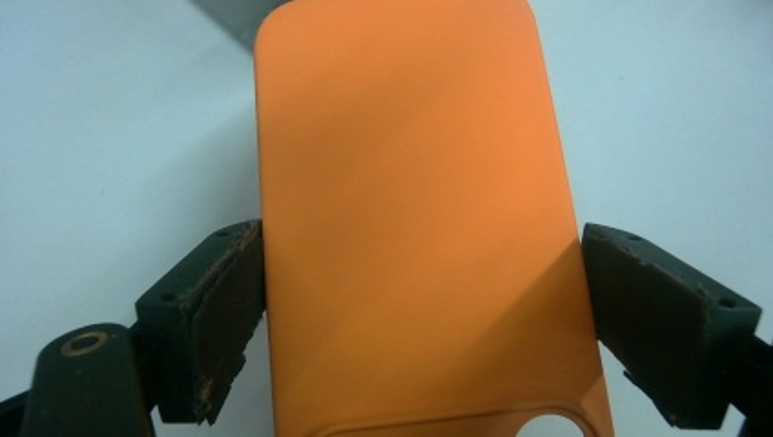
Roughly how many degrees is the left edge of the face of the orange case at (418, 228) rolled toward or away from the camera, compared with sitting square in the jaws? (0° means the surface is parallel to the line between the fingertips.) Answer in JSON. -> {"direction": "away", "degrees": 2}
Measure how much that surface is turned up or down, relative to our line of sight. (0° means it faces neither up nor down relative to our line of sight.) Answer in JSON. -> {"direction": "up", "degrees": 9}
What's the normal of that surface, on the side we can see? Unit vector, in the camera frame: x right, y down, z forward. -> [-0.03, -0.18, -0.98]
